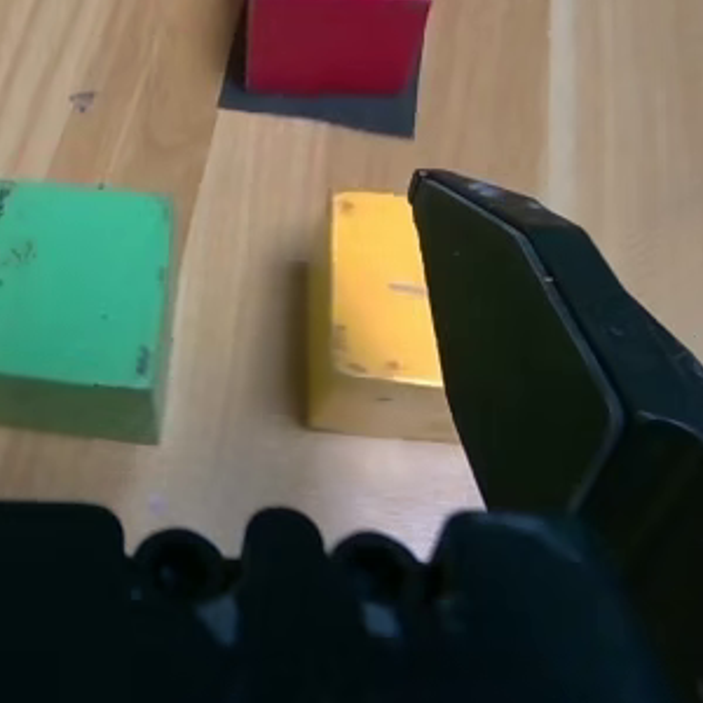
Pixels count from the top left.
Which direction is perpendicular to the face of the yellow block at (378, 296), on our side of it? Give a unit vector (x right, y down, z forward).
x=0.15, y=-0.34, z=-0.93
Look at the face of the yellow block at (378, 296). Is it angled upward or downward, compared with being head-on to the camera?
up
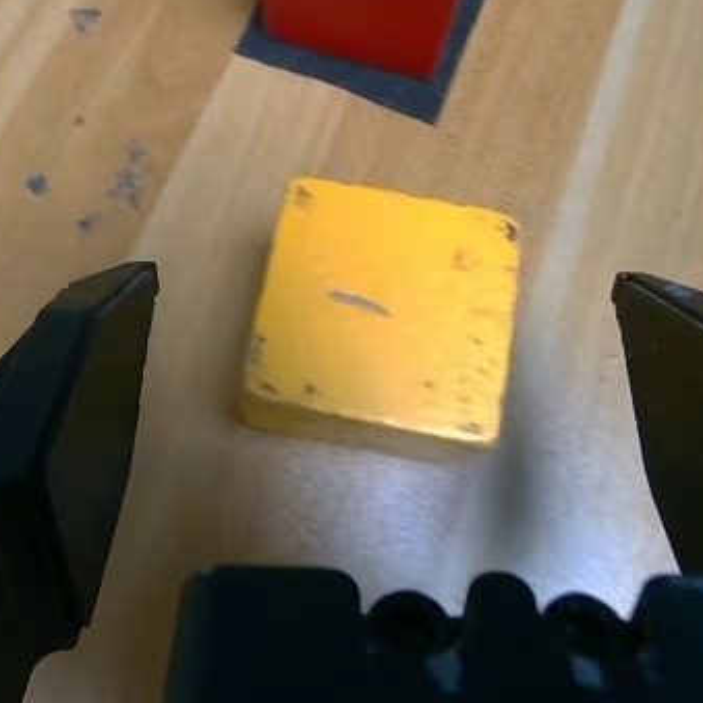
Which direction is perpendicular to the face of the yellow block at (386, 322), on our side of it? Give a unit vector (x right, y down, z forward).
x=0.07, y=-0.25, z=-0.97
